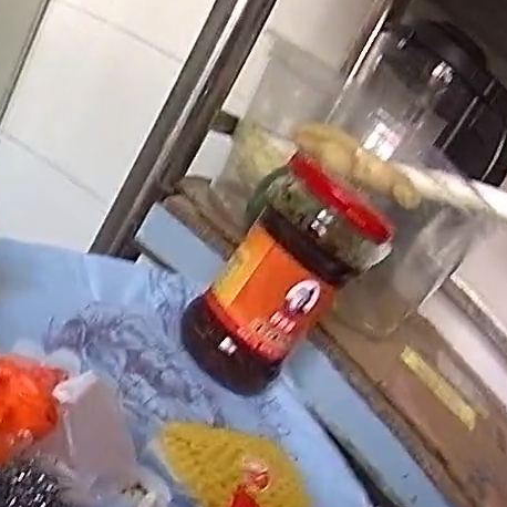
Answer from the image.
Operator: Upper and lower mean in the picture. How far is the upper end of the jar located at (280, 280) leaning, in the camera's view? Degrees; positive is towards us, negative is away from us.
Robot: 15
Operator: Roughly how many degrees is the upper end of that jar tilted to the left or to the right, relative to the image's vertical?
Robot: 38° to the right
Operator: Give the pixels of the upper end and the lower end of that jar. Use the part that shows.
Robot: (351, 188) and (206, 372)
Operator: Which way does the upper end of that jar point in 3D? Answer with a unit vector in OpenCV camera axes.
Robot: x=0.60, y=-0.76, z=-0.25
